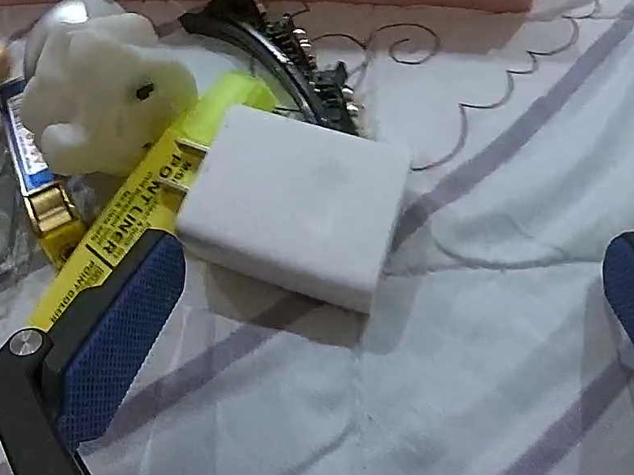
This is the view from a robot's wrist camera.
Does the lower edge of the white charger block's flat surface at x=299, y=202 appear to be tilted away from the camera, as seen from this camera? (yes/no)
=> no
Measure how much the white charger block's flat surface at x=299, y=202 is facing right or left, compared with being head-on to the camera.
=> 8 deg left
